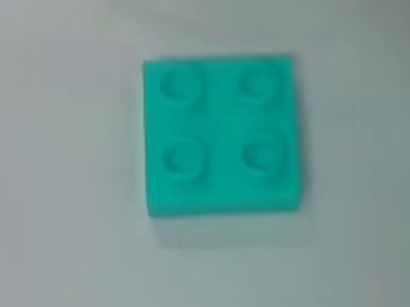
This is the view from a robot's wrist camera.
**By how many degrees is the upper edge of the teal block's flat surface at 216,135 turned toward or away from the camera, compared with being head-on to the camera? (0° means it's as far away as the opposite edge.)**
22° away from the camera

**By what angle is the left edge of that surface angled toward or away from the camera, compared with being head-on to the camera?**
2° away from the camera

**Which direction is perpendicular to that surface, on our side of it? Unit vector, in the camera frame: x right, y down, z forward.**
(-0.04, -0.35, -0.93)

